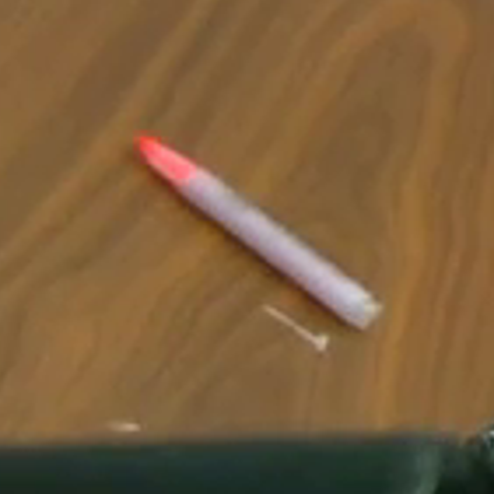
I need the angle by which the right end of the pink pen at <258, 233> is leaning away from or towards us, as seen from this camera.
towards by 18 degrees
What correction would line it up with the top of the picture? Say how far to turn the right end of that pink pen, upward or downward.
turn it up by 37 degrees
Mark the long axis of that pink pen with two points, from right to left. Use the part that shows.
<374, 321> and <136, 140>
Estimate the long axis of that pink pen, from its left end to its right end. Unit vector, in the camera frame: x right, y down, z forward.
(0.72, 0.63, -0.30)
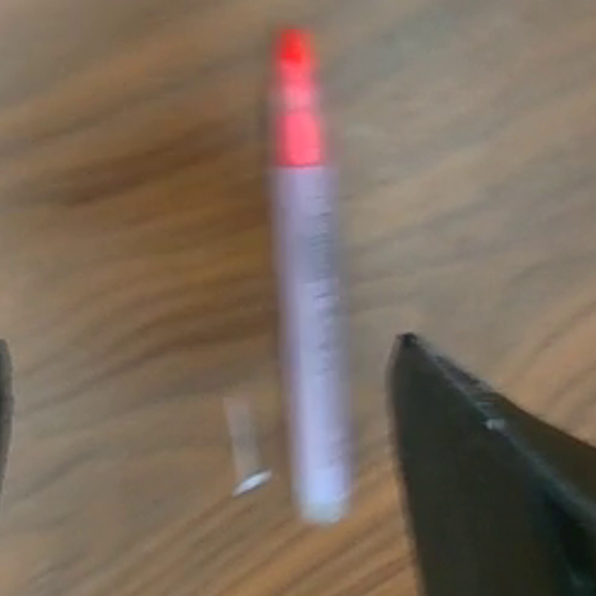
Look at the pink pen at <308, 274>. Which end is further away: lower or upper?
lower
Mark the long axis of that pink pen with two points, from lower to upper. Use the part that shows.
<325, 522> and <291, 29>
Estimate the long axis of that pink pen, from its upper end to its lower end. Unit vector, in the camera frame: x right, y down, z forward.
(0.07, 0.94, 0.34)
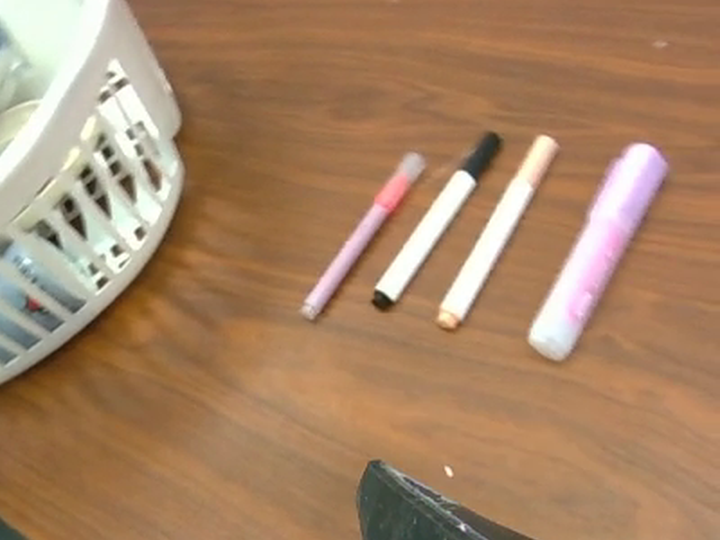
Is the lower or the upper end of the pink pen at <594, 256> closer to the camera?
lower
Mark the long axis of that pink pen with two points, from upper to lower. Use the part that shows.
<651, 145> and <543, 356>
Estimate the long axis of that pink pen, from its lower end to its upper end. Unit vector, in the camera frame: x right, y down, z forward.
(0.43, -0.83, 0.36)
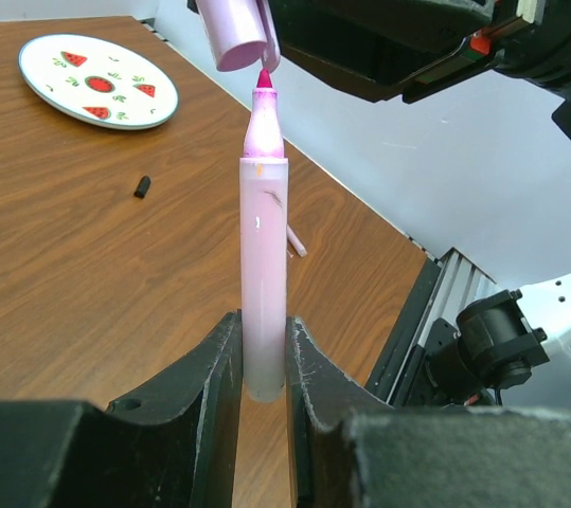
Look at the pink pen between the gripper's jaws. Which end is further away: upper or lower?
lower
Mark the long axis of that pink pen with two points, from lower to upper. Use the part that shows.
<262, 401> and <264, 70>
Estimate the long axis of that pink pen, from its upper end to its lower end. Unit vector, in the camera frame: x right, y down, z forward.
(-0.02, 0.98, 0.18)
